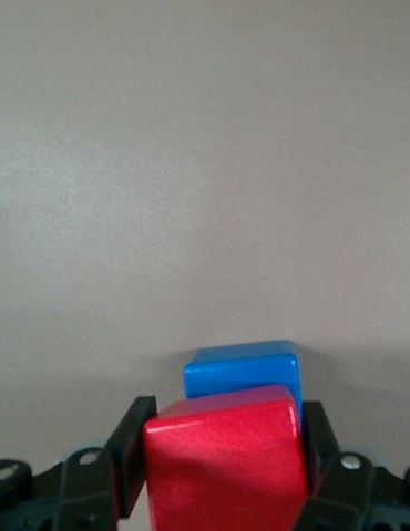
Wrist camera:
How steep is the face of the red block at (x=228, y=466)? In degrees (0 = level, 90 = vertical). 6°
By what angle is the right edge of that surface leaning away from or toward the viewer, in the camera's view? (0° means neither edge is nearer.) 3° toward the viewer
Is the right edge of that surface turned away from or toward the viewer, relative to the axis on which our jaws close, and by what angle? 0°
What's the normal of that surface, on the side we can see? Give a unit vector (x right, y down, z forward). [-0.11, -0.13, -0.98]
